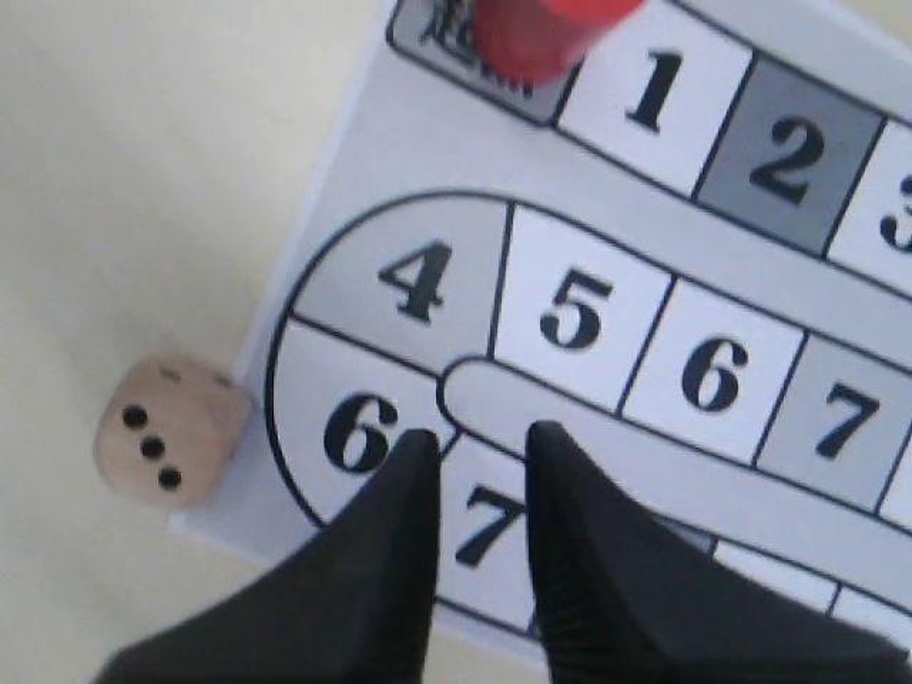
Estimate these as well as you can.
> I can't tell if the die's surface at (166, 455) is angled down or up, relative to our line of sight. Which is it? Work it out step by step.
Normal (right, down, forward): (0.14, 0.14, -0.98)
Result: down
